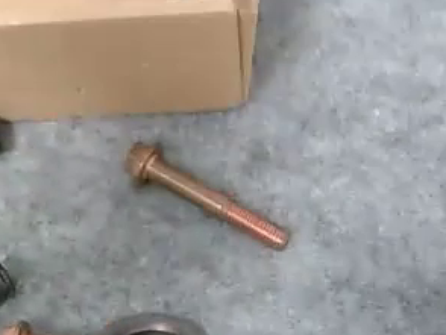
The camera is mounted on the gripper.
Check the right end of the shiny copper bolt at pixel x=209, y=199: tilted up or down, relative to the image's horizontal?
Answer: Down.
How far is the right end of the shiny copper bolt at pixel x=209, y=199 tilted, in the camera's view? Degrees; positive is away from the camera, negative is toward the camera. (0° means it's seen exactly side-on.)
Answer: -10
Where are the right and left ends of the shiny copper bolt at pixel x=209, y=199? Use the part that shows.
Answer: x=288, y=243 and x=128, y=154
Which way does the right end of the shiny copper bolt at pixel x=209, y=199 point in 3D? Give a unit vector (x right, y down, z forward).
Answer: x=0.86, y=0.47, z=-0.18
